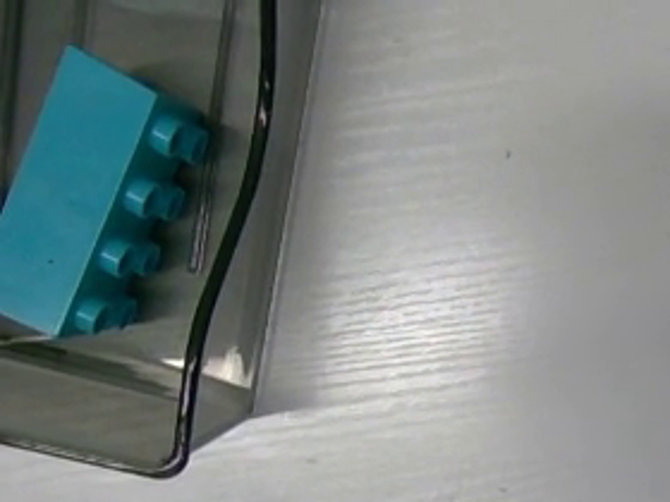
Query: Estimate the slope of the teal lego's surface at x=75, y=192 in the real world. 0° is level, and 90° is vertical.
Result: 1 degree
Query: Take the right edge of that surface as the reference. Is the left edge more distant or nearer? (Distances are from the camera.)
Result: more distant
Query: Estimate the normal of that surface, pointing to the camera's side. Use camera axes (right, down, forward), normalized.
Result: (-0.20, -0.03, -0.98)
